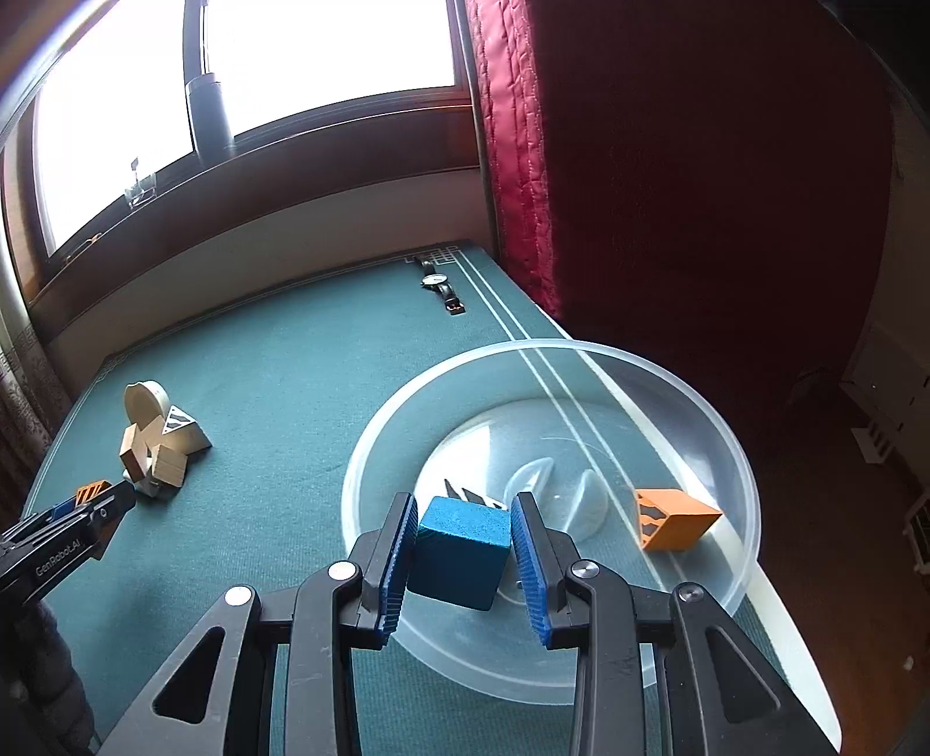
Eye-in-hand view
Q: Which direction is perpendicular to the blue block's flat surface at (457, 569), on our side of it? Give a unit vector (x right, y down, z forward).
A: [-0.13, 0.13, -0.98]
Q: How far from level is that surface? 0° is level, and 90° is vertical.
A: 58°
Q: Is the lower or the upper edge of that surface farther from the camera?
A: lower
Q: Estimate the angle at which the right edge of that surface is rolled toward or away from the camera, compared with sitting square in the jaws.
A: toward by 7°
